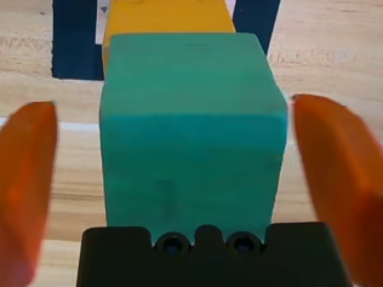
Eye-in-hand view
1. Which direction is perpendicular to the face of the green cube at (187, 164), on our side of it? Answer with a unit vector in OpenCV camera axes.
x=0.03, y=0.59, z=-0.81
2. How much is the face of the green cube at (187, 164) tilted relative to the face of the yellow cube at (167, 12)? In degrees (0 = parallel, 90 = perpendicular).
85 deg
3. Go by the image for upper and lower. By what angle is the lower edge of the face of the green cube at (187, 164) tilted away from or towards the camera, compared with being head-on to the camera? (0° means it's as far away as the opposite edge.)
away from the camera by 39 deg
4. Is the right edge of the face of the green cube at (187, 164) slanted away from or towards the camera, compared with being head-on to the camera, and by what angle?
away from the camera by 2 deg
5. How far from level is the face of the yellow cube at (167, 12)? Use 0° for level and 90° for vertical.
87 deg
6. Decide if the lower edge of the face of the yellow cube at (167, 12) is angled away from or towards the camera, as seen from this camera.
towards the camera
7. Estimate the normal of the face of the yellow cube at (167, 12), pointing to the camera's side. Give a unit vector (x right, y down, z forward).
x=-0.02, y=-0.75, z=-0.66
